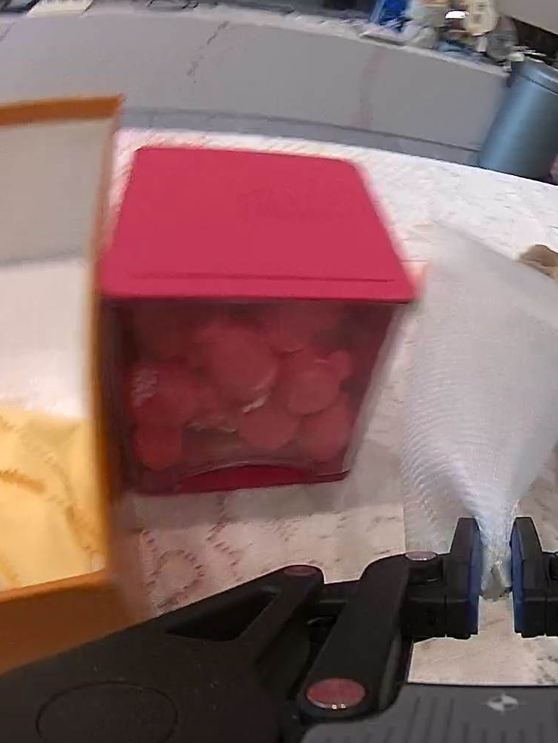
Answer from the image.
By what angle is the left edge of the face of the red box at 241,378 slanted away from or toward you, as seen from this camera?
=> 8 degrees toward me
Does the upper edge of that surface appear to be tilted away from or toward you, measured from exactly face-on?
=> toward me
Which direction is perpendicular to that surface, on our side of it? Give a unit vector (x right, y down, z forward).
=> (0.14, 0.71, -0.69)
